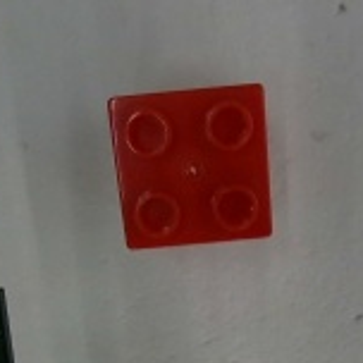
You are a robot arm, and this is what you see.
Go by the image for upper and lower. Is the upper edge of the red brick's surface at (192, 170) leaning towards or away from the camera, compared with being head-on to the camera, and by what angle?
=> Towards by 2°
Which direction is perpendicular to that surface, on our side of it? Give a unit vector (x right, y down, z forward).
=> [-0.01, 0.05, -1.00]
